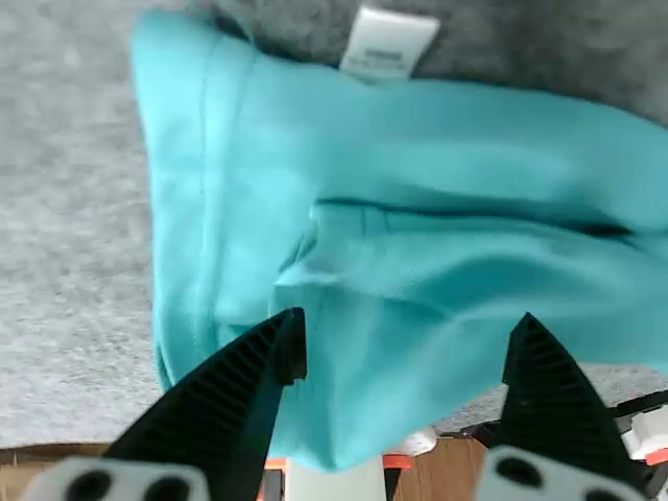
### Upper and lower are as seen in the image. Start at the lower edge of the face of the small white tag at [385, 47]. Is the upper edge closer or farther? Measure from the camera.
closer

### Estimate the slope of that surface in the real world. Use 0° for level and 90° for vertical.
14°

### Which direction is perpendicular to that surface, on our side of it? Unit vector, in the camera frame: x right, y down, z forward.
(-0.01, 0.92, -0.40)

